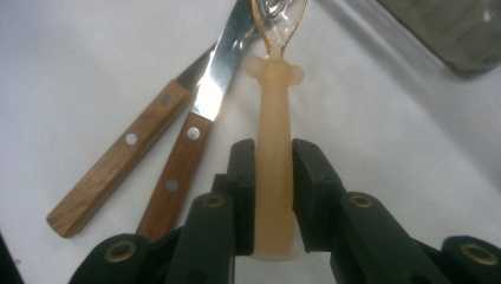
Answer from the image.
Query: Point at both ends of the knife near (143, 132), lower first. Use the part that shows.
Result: (56, 233) and (215, 49)
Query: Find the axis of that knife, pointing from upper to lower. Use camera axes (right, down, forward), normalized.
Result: (-0.64, 0.77, -0.07)
